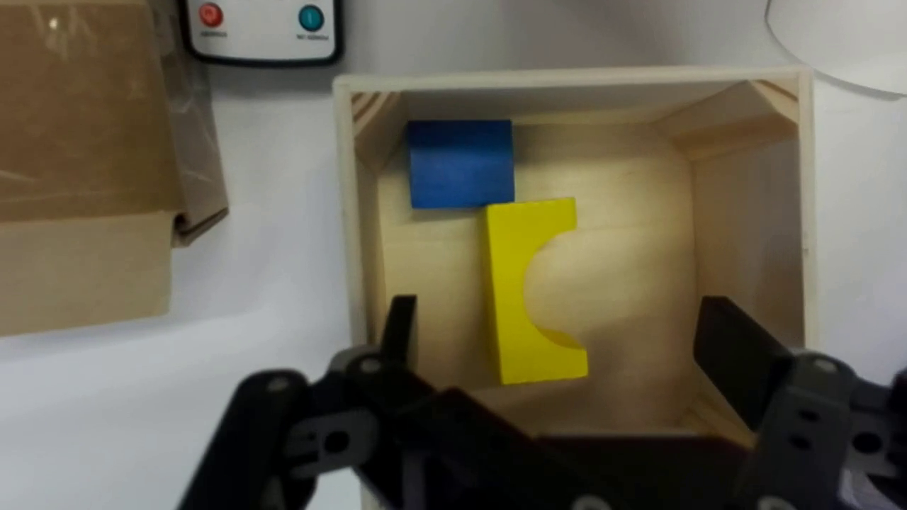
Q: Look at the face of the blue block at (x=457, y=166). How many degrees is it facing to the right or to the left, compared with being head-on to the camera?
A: To the right by 2°.
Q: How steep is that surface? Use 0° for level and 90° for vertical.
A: 8°.
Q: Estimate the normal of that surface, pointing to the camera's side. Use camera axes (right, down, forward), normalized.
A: [0.04, 0.12, -0.99]
